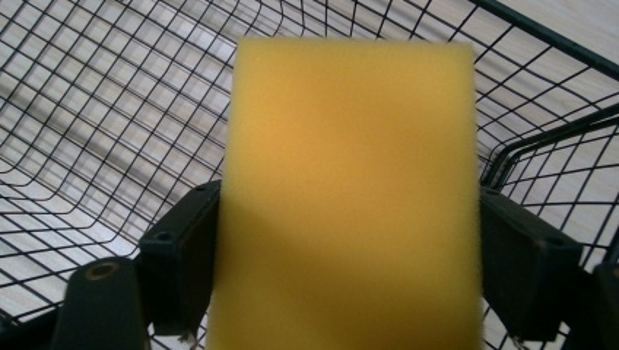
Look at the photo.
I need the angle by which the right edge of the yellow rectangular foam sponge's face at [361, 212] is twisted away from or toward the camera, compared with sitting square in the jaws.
toward the camera by 1°
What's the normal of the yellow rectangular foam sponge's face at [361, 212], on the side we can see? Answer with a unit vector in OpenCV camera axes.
x=0.00, y=-0.15, z=-0.99
